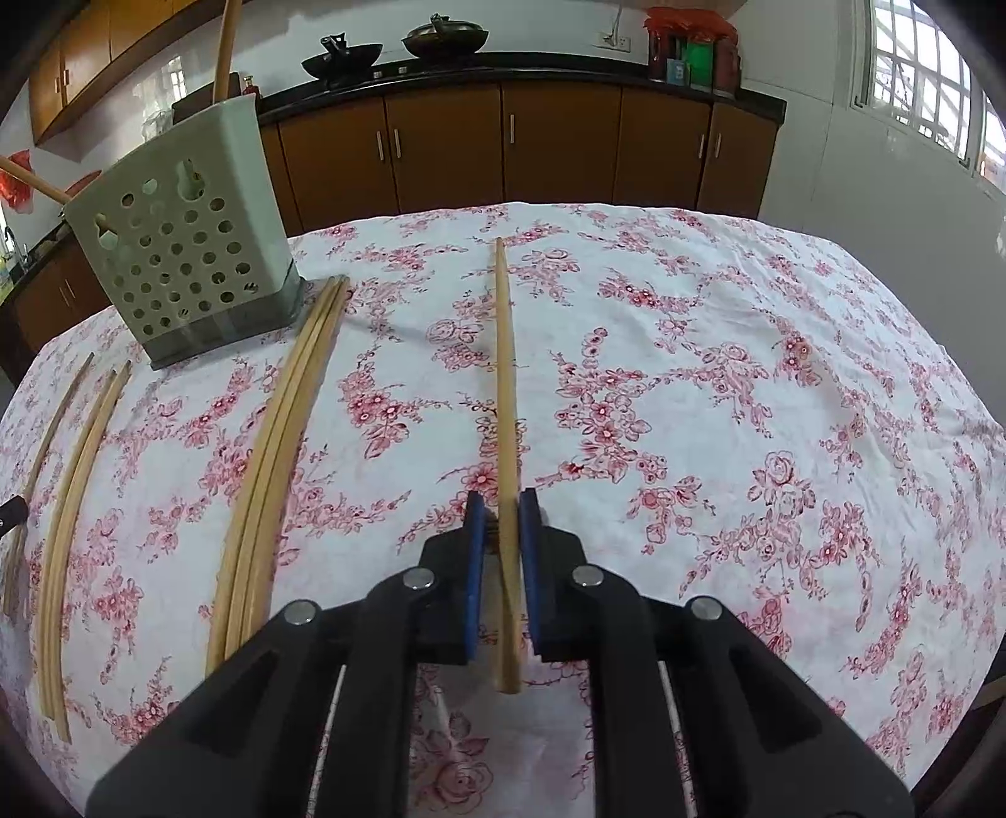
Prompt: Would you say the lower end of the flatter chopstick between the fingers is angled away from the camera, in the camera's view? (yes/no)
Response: No.

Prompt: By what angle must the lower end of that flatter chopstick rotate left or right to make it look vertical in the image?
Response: Turn it 1° left.

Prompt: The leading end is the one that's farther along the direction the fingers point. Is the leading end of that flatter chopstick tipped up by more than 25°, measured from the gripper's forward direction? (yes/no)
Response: Yes.

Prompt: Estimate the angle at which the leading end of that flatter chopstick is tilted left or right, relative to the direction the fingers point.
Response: 1° left.

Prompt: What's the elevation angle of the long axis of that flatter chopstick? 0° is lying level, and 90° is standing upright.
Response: 0°.

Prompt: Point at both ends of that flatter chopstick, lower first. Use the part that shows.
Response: column 512, row 693 and column 501, row 238

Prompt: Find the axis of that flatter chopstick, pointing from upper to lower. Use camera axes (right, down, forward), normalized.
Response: (0.01, 0.77, -0.64)

